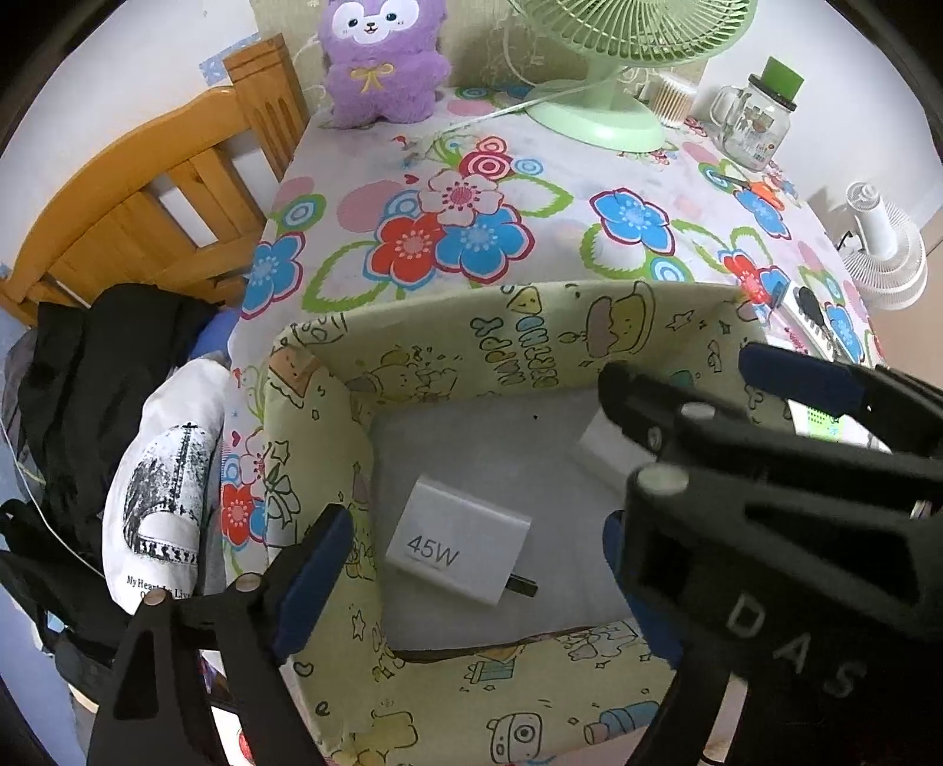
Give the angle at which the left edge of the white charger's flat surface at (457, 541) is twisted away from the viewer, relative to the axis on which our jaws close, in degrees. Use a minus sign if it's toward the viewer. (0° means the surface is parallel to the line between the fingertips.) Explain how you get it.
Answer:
Normal (right, down, forward): x=-0.05, y=-0.36, z=-0.93
Line between the fingertips: x=1.00, y=0.01, z=0.00
Result: 3
